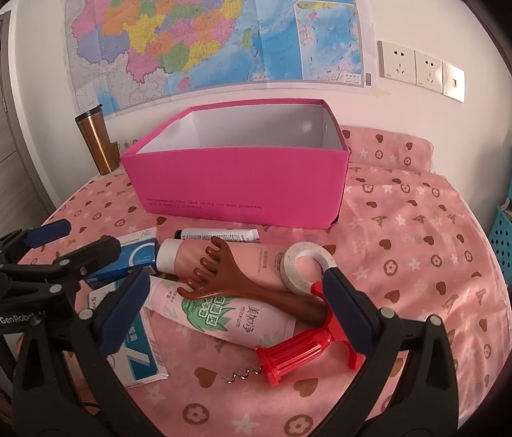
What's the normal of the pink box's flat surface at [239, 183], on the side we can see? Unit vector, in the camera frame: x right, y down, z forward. (-0.21, 0.69, -0.69)
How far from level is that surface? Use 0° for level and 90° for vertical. 87 deg
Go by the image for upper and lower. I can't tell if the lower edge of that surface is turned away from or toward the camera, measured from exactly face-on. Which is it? away from the camera
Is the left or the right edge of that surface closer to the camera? the right edge
